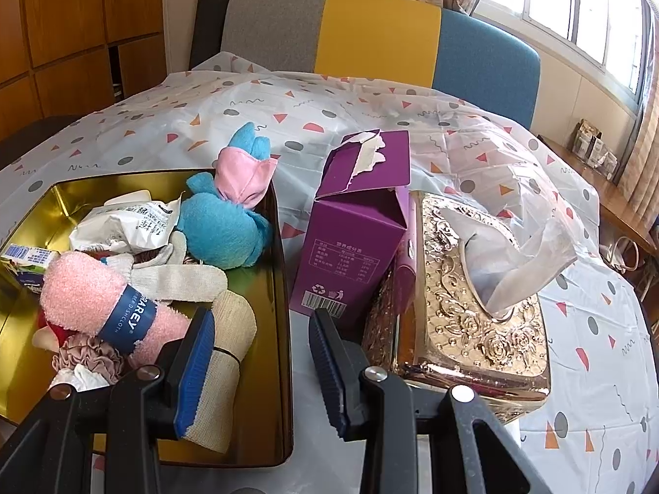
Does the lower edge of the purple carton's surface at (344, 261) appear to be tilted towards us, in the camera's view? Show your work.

Normal (right, down, forward): [-0.20, 0.64, -0.74]
Result: Nope

